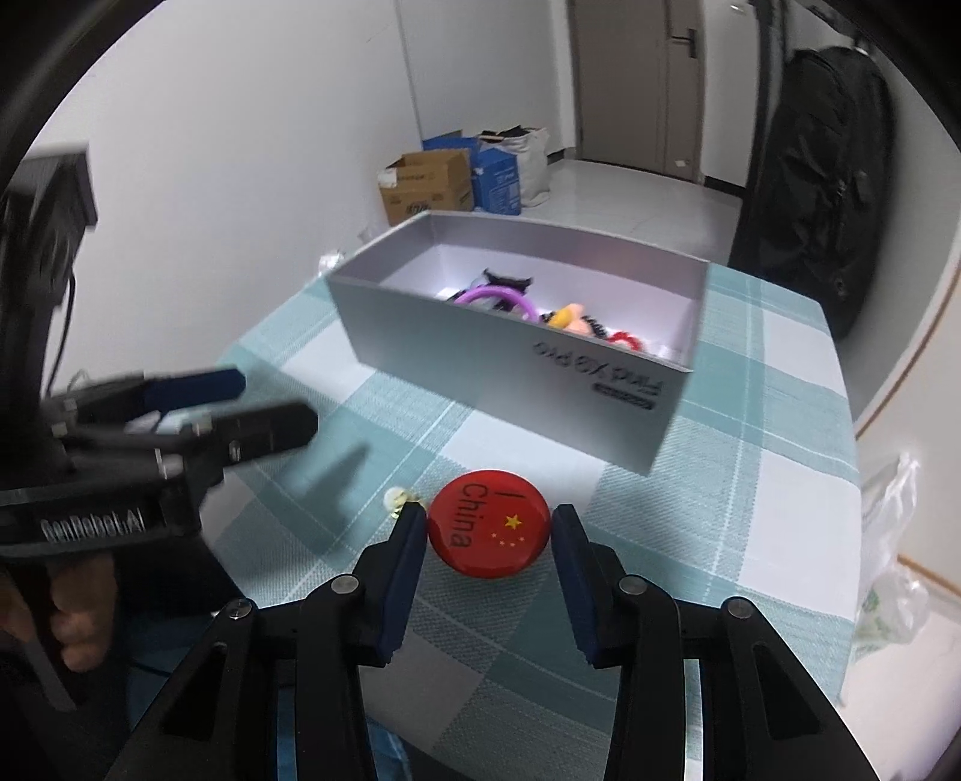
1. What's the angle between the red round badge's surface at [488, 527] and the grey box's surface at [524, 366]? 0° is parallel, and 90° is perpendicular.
87°
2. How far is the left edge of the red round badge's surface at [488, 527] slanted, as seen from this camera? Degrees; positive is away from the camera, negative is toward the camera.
0
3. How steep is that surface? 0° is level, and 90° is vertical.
6°
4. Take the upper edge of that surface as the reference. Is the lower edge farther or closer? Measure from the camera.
closer
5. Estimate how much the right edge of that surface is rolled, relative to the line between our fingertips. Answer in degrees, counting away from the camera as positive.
0
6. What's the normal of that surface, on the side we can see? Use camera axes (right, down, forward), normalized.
(-0.01, -0.71, -0.70)
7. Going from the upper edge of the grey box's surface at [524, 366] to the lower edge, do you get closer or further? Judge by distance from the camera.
further
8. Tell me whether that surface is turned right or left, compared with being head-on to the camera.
left
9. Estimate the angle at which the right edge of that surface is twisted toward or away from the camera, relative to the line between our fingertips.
31° toward
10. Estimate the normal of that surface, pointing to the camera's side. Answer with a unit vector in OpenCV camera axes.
(-0.53, 0.64, -0.56)
